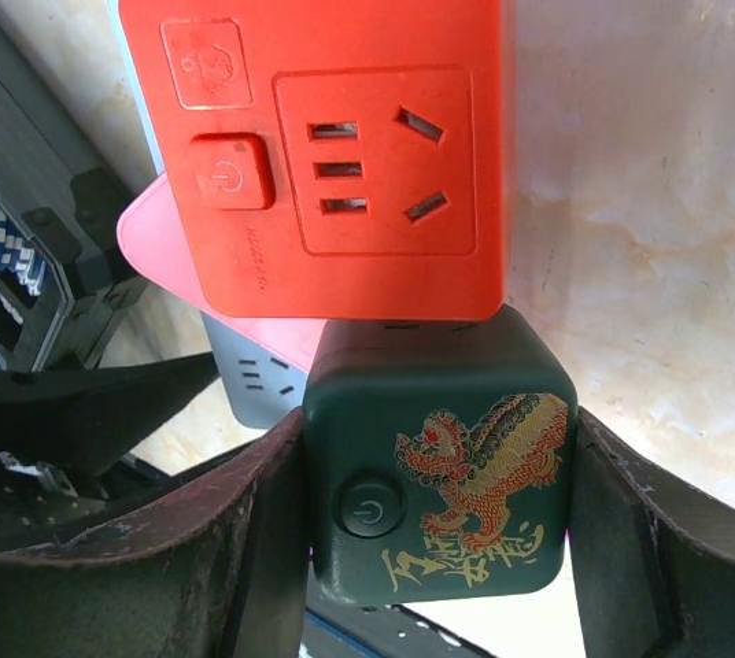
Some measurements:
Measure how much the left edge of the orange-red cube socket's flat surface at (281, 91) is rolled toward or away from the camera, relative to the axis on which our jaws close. 3 degrees away from the camera
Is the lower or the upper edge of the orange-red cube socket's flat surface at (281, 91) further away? The lower edge
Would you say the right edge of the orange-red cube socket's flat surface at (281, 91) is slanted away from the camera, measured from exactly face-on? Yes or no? No
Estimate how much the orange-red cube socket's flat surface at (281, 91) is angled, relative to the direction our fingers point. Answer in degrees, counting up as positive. 18
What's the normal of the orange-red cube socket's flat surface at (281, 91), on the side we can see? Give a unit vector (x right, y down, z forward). x=-0.18, y=0.52, z=-0.83
